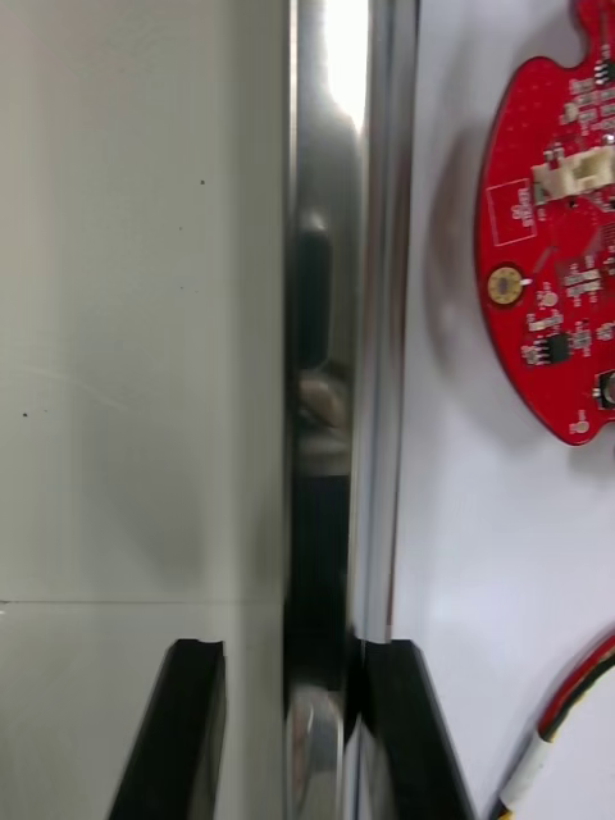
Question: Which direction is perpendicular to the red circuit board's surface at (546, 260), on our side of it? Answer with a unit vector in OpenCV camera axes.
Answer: x=0.16, y=0.24, z=-0.96

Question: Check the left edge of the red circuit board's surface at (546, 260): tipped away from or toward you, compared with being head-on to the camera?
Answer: Toward.

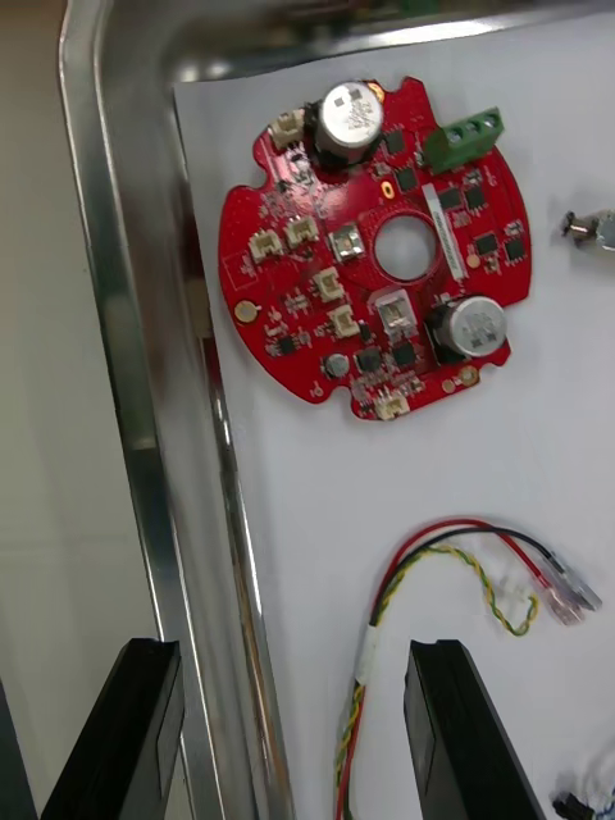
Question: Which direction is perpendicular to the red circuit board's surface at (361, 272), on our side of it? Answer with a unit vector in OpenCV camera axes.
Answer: x=0.10, y=0.15, z=-0.98

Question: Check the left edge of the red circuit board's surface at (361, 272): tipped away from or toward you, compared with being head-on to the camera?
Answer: Toward.

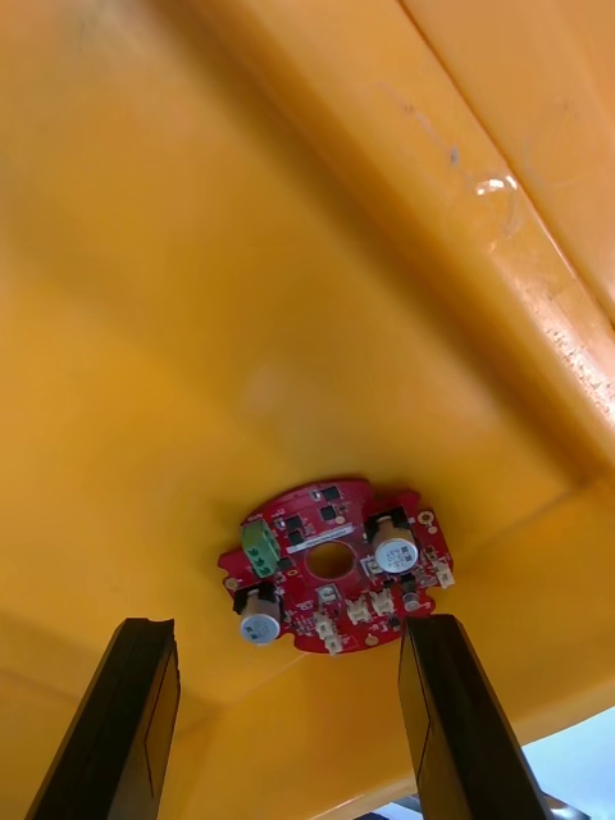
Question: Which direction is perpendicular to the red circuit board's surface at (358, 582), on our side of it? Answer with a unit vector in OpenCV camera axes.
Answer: x=0.02, y=0.41, z=-0.91

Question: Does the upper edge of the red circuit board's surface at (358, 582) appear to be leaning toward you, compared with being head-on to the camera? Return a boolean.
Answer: True

